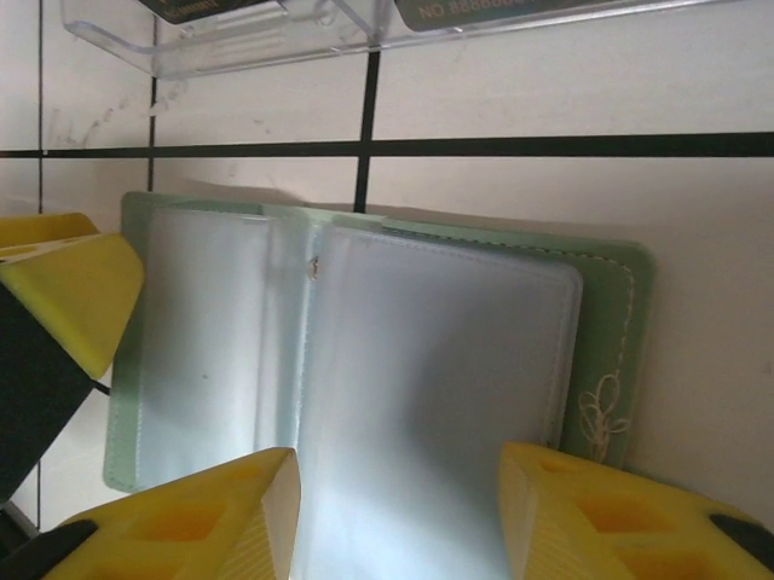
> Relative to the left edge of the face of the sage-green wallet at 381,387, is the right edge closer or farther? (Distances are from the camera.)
closer
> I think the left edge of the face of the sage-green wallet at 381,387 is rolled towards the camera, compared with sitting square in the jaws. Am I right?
no
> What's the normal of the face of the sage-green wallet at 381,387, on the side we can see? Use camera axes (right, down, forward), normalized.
(-0.52, 0.06, -0.85)
